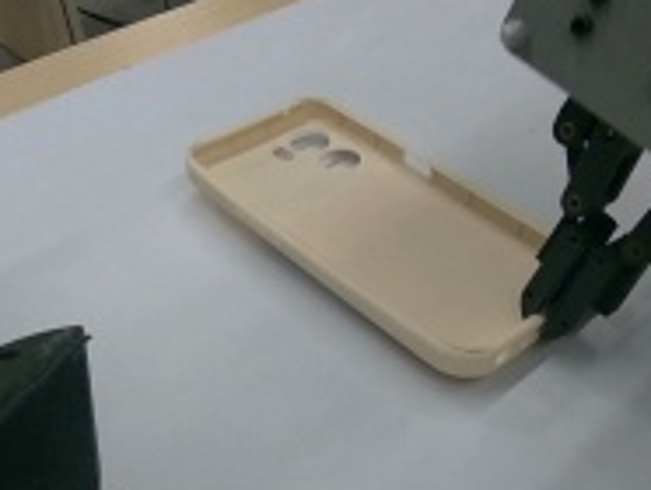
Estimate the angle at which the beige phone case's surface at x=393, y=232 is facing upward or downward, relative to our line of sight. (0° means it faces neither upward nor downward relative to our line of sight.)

upward by 51 degrees

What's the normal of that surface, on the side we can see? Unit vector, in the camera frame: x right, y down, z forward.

(-0.03, -0.76, -0.65)

